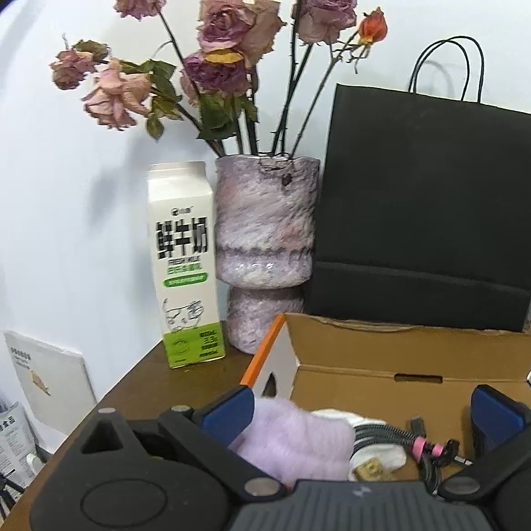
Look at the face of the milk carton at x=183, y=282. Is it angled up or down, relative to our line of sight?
Down
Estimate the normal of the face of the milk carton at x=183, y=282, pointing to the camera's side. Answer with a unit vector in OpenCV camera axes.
x=0.35, y=0.24, z=-0.91
